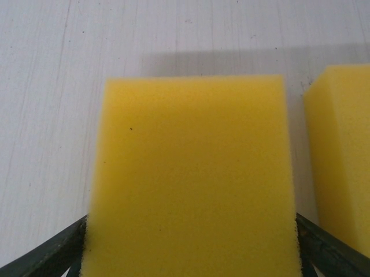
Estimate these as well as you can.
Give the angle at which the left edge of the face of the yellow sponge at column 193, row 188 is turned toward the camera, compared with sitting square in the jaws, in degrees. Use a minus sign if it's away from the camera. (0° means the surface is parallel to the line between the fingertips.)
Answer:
-1
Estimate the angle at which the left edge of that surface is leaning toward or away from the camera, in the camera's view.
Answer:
away by 1°
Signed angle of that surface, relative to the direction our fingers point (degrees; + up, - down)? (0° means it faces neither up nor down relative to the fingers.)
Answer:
41
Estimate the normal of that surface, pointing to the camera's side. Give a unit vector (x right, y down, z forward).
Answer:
[-0.05, -0.25, -0.97]
